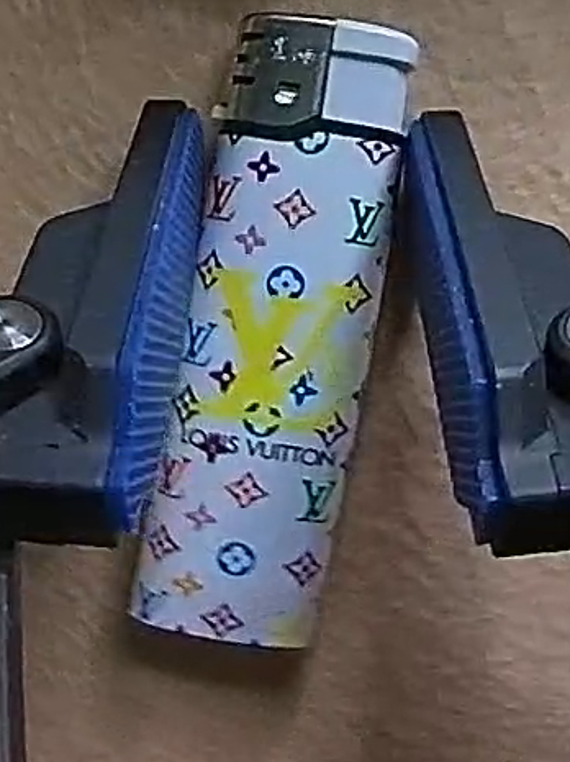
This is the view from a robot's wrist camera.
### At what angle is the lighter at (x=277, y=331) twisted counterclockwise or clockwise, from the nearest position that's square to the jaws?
Clockwise by 13°.

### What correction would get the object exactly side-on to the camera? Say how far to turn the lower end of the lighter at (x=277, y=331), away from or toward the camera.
Turn it toward the camera by 4°.

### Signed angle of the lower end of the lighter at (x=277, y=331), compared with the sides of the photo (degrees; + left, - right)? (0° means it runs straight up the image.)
11

